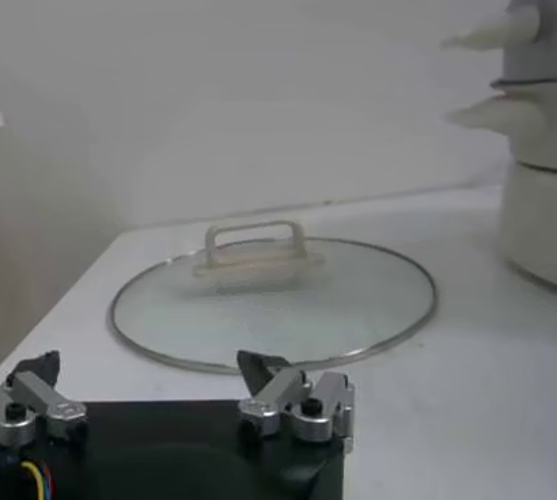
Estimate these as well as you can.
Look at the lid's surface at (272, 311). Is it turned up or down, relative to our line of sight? up
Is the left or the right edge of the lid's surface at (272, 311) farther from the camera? left
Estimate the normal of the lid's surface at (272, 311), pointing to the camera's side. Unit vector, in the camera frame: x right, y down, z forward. x=-0.10, y=-0.94, z=-0.33
